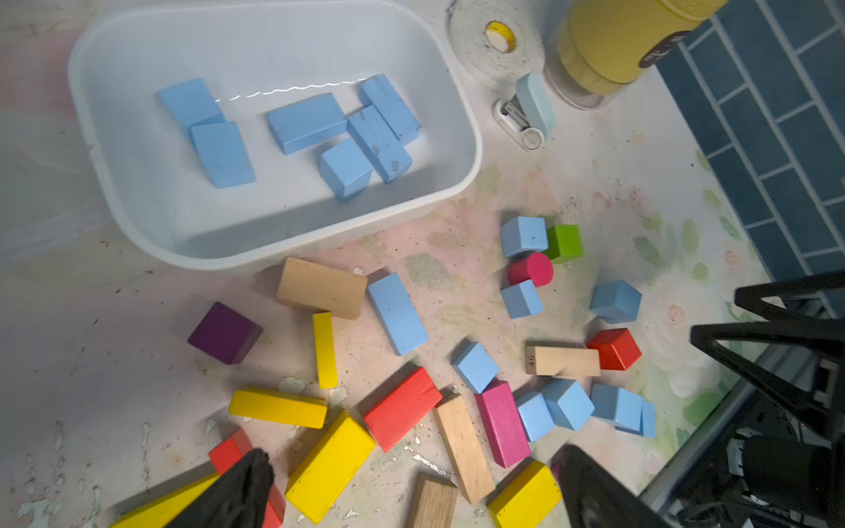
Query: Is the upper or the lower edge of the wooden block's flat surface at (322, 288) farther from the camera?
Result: The upper edge.
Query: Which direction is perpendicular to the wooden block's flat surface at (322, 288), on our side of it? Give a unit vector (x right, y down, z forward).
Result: [0.33, -0.22, -0.92]
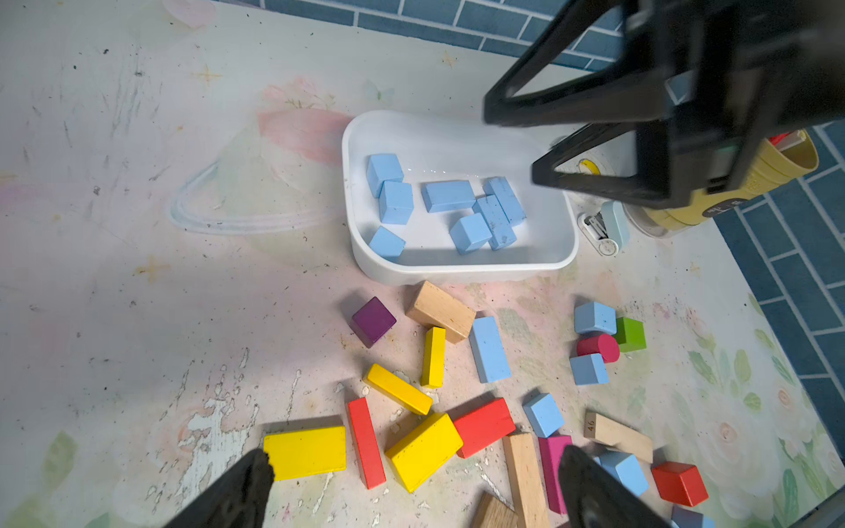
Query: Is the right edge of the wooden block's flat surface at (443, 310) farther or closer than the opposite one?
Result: Farther.
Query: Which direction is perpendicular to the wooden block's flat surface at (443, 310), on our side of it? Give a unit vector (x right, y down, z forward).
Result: [0.32, -0.41, -0.85]
